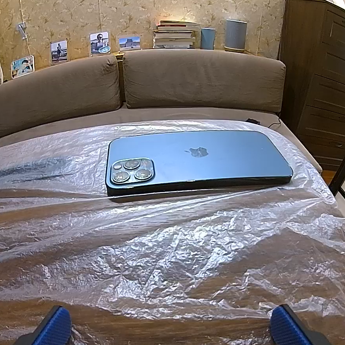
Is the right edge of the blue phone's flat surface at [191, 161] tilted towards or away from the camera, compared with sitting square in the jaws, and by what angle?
0 degrees

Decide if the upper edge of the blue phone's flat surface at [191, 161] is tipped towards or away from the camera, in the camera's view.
Away from the camera

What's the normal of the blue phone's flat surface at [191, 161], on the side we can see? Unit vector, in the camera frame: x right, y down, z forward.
[0.00, -0.77, -0.63]

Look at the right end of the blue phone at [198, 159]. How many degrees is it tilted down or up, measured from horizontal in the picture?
Up by 5 degrees

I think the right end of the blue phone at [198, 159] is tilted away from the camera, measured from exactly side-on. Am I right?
Yes

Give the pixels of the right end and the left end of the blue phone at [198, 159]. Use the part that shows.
[292, 156] and [104, 171]

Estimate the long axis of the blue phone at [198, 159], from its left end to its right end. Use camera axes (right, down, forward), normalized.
[0.98, -0.11, 0.14]

